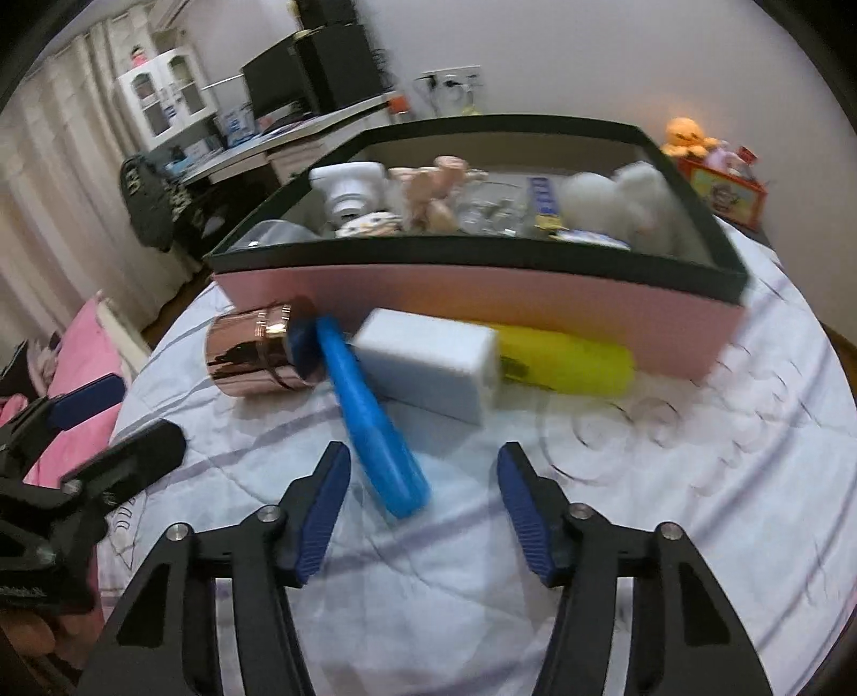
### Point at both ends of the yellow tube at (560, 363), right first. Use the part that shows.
(633, 379) and (485, 347)

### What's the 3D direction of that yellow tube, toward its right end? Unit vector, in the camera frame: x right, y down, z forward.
[0.94, 0.19, -0.29]

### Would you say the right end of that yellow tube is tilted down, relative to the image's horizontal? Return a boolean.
true

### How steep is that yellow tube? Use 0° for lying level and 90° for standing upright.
4°

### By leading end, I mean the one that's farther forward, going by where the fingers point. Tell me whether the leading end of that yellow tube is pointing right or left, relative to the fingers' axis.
left

